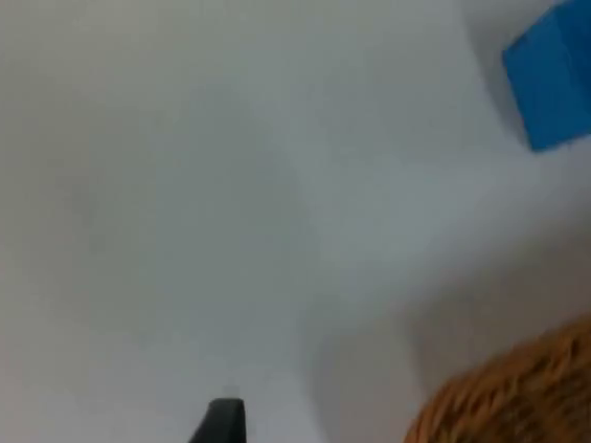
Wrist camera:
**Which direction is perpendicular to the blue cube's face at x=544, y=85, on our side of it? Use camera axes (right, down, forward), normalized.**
x=-0.95, y=0.28, z=-0.13

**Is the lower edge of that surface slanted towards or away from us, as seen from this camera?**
Away from us.

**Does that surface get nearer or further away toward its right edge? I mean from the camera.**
Nearer.

